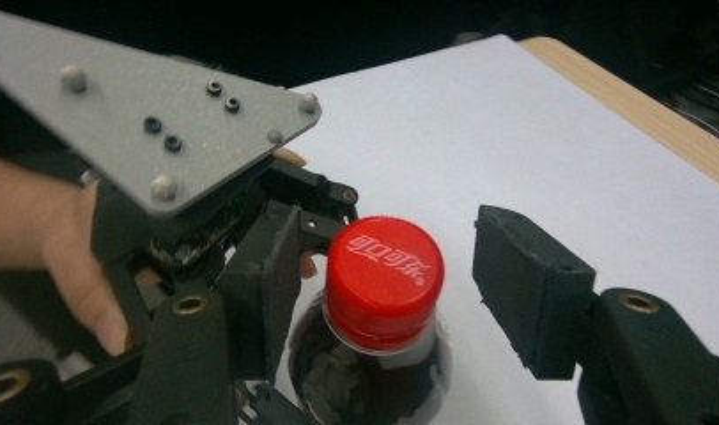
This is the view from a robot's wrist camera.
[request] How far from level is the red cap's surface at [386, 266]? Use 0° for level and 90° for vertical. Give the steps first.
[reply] Normal (right, down, forward): [0.03, -0.63, -0.78]
Up: [0.00, -0.63, -0.78]
Result: 1°.
